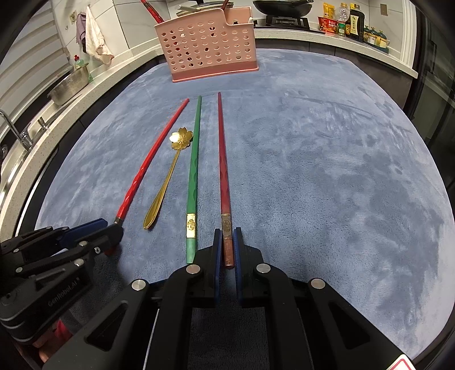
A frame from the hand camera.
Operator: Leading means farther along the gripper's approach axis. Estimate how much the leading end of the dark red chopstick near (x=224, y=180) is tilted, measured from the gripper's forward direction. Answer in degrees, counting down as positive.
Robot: -41
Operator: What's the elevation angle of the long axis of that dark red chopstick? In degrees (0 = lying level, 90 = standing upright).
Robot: 1°
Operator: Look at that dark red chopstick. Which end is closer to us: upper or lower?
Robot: the lower end
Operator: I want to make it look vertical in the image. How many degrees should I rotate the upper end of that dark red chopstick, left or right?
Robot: turn it right by 3°
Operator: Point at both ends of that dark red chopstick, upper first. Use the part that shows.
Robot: (x=219, y=92) and (x=229, y=268)
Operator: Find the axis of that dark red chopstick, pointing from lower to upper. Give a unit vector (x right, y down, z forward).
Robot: (-0.06, -0.81, 0.59)
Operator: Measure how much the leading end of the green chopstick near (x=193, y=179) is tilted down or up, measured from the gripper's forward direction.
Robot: up by 41°
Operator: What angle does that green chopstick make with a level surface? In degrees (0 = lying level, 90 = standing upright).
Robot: 1°
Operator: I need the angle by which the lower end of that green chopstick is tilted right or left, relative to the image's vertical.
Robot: left by 3°
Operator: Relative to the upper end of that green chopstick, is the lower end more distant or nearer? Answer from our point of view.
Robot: nearer
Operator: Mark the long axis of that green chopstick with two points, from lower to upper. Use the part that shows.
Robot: (x=191, y=263) and (x=200, y=96)
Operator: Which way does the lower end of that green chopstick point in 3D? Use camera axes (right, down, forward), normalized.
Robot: (0.08, 0.80, -0.59)
